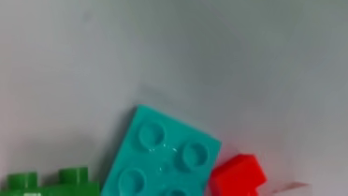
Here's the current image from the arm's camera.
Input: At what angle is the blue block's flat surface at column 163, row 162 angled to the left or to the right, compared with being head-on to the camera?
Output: 7 degrees right
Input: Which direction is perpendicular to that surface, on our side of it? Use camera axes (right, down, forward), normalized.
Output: x=0.15, y=-0.11, z=-0.98
